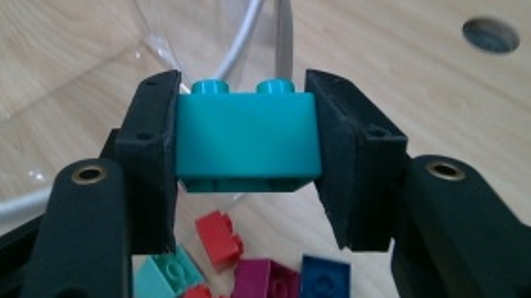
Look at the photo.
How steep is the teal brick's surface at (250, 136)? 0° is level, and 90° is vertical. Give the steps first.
Normal (right, down, forward): (0.15, -0.22, -0.96)
Up: (0.03, -0.46, -0.89)
Result: 16 degrees
